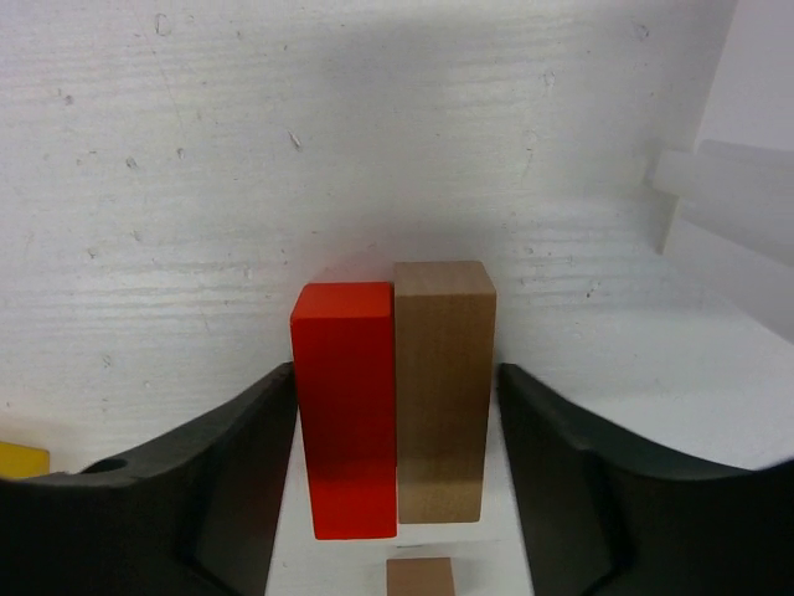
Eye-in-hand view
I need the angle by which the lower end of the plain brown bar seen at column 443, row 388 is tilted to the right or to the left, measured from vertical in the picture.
2° left
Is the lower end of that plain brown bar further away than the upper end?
yes
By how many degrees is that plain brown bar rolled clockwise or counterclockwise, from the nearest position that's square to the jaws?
0°
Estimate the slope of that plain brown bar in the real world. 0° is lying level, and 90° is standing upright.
1°
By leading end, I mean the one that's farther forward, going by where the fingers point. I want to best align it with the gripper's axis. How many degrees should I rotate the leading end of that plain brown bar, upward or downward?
turn it 62° down
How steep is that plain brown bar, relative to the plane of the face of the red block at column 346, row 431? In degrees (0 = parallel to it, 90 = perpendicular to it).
0°
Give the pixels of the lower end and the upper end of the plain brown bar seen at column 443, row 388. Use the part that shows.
column 438, row 525 and column 447, row 262
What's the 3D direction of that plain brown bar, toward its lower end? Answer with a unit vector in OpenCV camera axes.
x=0.01, y=0.93, z=0.37
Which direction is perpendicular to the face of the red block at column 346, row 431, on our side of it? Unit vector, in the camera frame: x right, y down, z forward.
x=0.02, y=0.36, z=-0.93
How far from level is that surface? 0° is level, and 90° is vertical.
1°
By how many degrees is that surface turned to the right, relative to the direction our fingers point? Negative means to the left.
2
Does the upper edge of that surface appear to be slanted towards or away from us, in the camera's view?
towards
